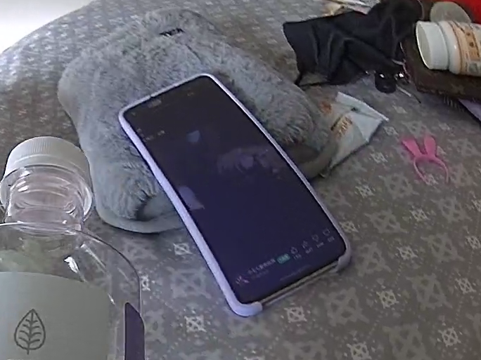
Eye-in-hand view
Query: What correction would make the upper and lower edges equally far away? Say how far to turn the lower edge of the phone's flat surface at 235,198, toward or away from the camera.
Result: turn it 34° away from the camera
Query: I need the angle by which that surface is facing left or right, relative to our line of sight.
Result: 0°
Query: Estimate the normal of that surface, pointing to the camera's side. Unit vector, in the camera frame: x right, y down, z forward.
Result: [0.01, -0.59, -0.81]
